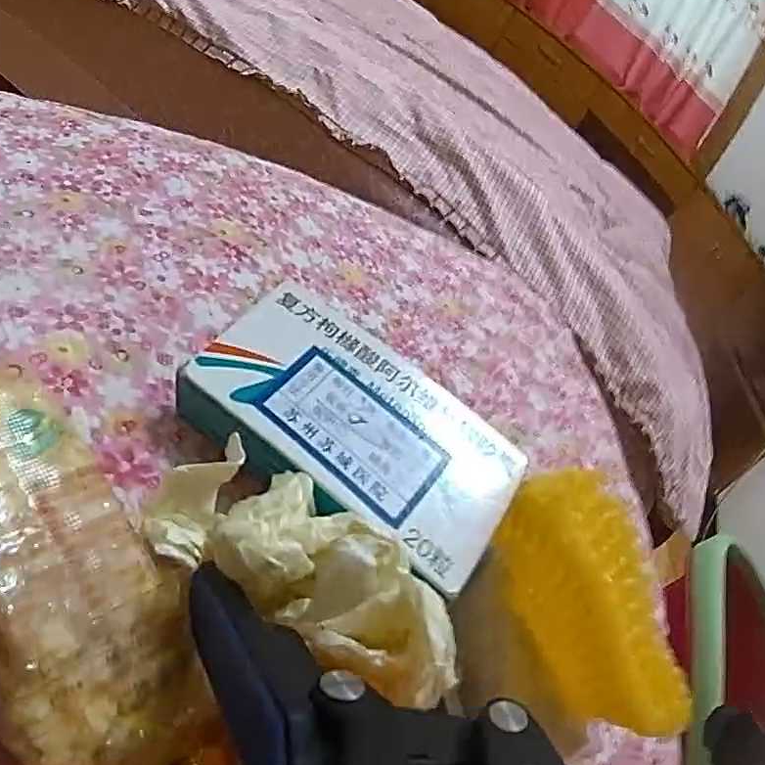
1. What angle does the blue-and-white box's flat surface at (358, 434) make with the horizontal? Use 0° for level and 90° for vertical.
19 deg
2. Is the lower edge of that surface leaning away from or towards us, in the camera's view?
towards
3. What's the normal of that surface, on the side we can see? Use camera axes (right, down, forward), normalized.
x=0.32, y=-0.59, z=-0.74
